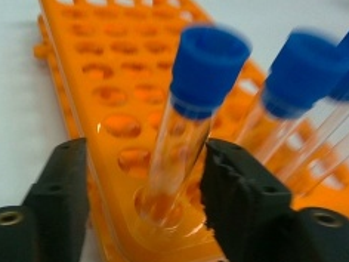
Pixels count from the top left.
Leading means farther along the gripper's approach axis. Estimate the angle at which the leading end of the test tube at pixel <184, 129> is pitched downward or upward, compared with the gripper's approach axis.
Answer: 57° down
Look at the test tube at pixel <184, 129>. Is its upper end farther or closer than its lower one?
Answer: closer
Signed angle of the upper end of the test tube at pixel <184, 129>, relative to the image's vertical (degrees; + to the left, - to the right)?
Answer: -20
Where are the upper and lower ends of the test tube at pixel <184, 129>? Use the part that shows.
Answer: <221, 28> and <150, 223>
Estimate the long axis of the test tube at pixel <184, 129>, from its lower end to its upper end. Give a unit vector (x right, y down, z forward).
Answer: x=0.22, y=-0.69, z=-0.69
